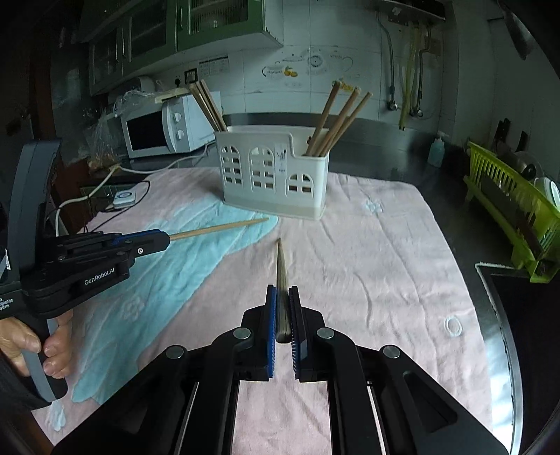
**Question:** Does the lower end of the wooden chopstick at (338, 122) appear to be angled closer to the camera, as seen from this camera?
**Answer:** No

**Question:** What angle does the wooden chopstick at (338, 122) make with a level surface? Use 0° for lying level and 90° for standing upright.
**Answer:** 56 degrees

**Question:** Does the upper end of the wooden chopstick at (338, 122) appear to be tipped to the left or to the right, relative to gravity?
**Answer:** Right

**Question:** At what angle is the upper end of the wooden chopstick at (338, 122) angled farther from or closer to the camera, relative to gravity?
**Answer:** Closer by 27 degrees

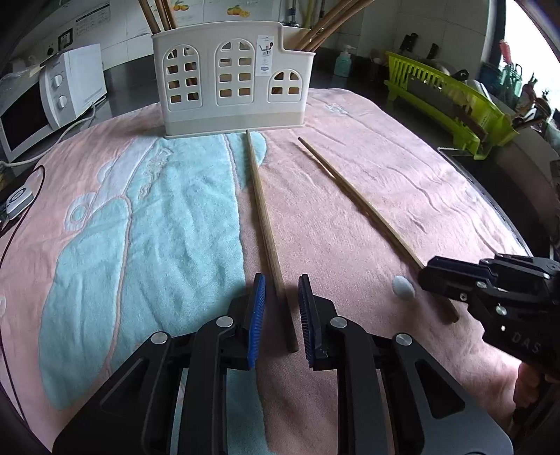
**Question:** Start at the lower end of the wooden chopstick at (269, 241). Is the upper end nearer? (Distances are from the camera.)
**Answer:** No

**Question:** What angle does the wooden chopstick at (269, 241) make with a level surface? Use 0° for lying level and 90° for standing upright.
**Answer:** 1 degree

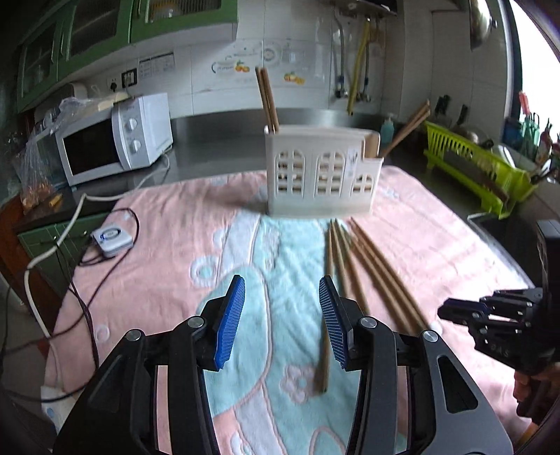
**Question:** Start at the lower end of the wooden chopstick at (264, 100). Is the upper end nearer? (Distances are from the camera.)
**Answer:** Yes

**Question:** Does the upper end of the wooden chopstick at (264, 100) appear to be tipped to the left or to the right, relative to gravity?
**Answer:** Left

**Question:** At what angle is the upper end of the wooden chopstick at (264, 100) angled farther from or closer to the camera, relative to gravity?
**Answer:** Closer by 18 degrees

